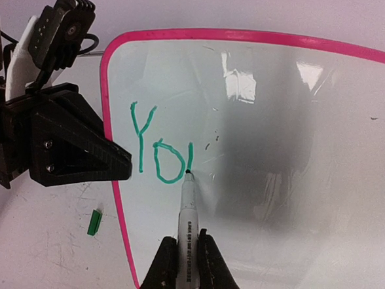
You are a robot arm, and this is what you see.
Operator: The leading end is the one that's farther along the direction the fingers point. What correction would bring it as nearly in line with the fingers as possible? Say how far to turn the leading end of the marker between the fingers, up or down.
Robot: turn it 3 degrees up
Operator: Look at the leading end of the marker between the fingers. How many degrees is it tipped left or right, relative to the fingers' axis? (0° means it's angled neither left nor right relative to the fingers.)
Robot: 0 degrees
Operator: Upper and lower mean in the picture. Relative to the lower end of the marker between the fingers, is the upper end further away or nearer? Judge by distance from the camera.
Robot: further away
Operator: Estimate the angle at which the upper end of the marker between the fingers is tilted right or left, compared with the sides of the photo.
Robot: 0 degrees
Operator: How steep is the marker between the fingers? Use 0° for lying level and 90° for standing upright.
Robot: 28 degrees
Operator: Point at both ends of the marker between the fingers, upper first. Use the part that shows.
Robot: (x=188, y=170) and (x=188, y=288)
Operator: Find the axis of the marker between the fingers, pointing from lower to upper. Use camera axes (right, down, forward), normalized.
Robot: (-0.02, -0.45, 0.89)
